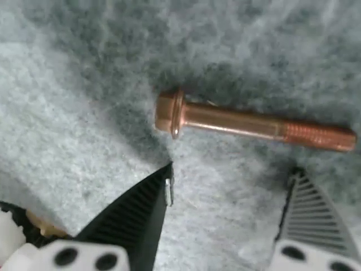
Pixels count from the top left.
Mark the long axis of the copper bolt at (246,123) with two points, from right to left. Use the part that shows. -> (356,143) and (155,107)
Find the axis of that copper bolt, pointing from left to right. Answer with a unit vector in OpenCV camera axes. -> (0.98, 0.18, -0.05)
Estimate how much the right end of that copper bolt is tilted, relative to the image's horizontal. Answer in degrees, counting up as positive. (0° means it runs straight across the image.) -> -10
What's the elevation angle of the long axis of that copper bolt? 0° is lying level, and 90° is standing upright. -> 4 degrees
